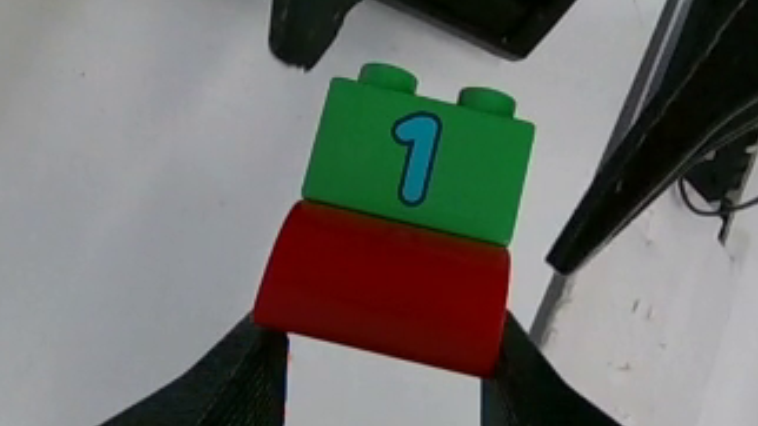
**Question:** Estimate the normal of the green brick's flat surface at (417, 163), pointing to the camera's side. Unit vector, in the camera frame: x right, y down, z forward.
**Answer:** (0.01, -0.21, -0.98)

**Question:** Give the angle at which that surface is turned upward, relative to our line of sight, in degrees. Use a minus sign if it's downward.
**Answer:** 15

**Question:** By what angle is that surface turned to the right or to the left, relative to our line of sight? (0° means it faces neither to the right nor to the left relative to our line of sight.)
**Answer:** 3 degrees right

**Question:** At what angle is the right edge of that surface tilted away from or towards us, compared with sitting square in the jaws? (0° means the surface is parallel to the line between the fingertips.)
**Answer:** 3 degrees away

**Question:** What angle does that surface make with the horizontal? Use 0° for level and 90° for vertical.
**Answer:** 34 degrees

